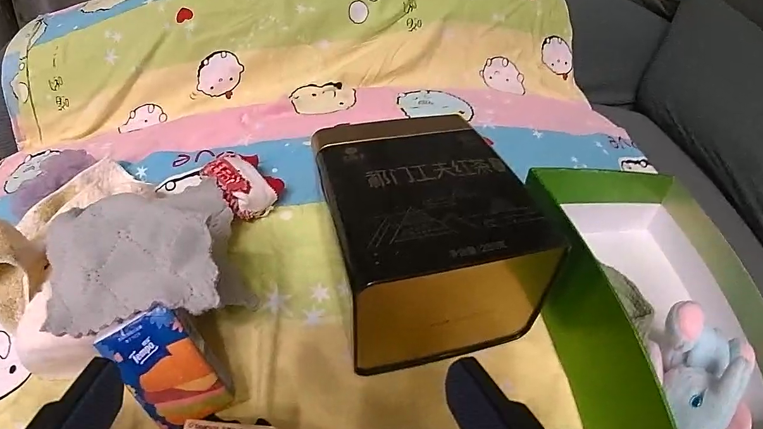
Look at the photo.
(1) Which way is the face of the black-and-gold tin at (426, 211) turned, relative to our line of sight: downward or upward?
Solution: Upward
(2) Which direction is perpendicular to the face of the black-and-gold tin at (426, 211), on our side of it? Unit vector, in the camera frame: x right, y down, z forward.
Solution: [0.02, -0.75, -0.66]
